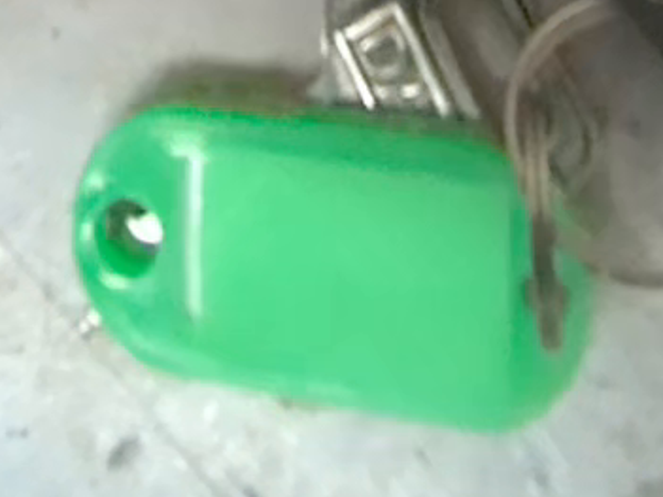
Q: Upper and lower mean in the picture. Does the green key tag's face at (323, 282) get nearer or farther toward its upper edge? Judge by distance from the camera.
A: Nearer.
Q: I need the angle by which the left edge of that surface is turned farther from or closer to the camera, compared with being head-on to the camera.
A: 16 deg farther from the camera.
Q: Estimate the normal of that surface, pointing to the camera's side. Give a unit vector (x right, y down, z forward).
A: [-0.24, 0.43, -0.87]
